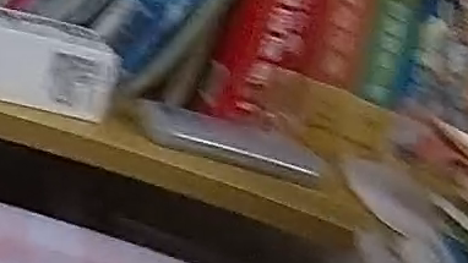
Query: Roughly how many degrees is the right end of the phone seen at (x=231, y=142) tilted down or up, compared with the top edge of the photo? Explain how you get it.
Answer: Ends: right (x=325, y=169); left (x=135, y=118)
Result: 15° down
